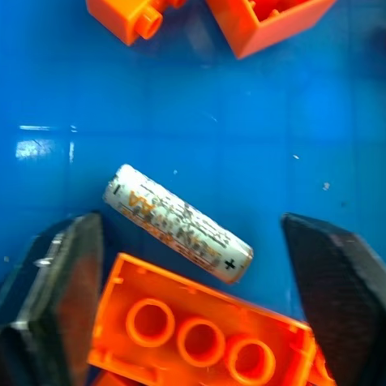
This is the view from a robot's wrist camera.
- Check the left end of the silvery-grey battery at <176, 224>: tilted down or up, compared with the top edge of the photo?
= up
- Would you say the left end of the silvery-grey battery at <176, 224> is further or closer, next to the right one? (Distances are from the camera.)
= closer
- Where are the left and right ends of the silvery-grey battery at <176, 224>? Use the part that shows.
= <112, 179> and <244, 271>
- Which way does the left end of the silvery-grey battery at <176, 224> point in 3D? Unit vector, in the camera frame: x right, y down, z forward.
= (-0.81, -0.57, -0.13)
